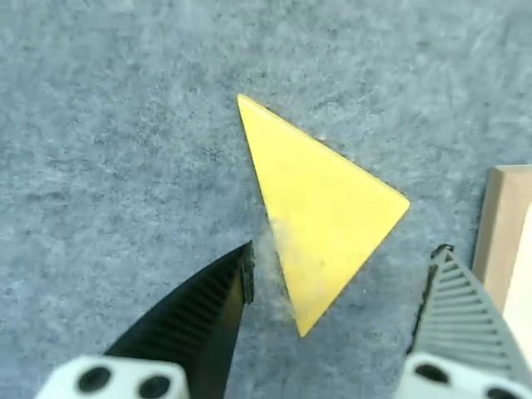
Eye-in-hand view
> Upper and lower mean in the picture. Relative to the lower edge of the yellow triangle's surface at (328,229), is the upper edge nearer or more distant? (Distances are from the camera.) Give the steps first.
Normal (right, down, forward): x=-0.11, y=0.35, z=-0.93
Result: Nearer
